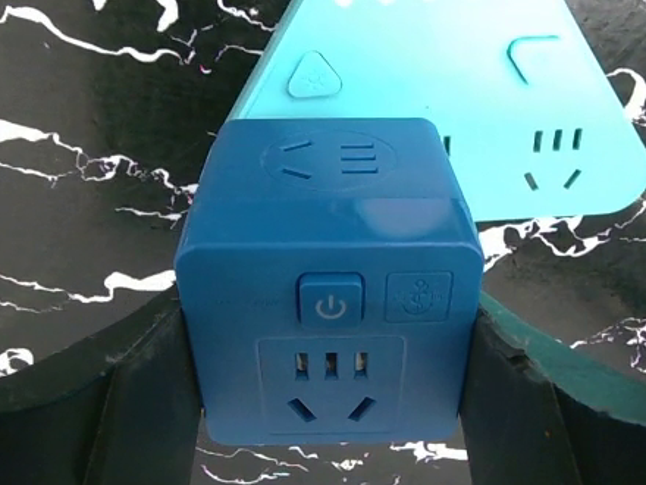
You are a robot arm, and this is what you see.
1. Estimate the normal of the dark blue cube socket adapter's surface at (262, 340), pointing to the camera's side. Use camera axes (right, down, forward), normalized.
[-0.01, 0.53, -0.84]
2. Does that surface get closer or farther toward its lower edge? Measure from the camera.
Farther.
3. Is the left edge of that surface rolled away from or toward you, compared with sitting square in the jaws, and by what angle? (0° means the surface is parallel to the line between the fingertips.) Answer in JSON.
{"direction": "toward", "degrees": 1}
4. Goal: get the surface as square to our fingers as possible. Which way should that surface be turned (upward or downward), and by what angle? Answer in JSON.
{"turn": "down", "degrees": 19}
